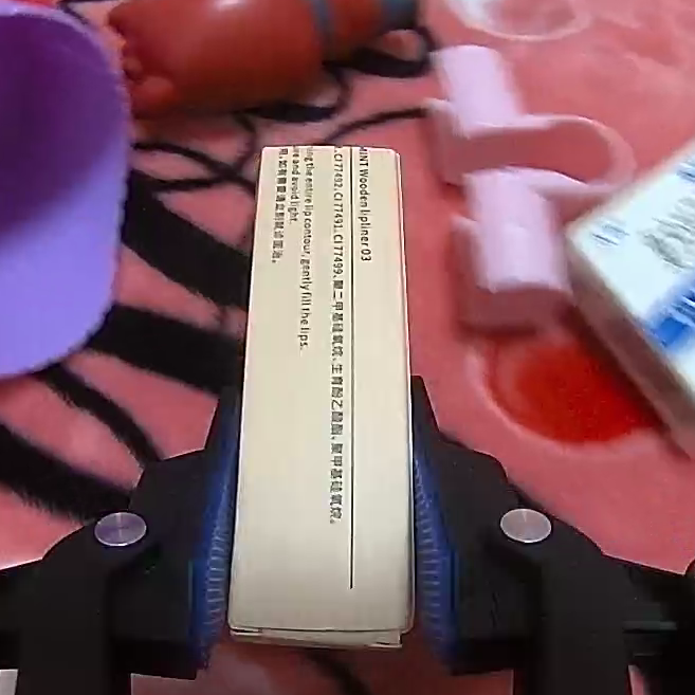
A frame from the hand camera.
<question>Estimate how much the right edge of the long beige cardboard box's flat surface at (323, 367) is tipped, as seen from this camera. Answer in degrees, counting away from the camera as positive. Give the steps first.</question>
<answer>Normal (right, down, forward): [-0.03, -0.38, -0.92]
Result: -4</answer>
